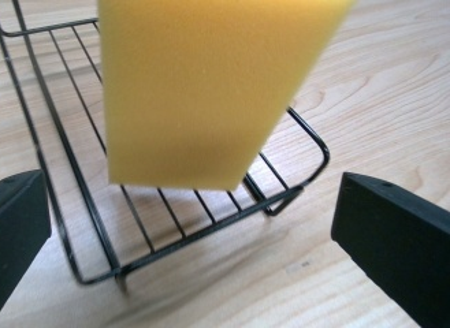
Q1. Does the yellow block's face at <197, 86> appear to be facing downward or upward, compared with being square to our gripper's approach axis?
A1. down

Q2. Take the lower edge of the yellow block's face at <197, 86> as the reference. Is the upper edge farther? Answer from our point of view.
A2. no

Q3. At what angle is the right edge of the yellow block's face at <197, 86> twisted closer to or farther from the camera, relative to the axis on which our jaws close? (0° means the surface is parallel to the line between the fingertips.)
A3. 2° closer

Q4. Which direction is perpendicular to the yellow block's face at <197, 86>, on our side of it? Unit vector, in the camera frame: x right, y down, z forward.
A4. [0.10, 0.81, -0.58]

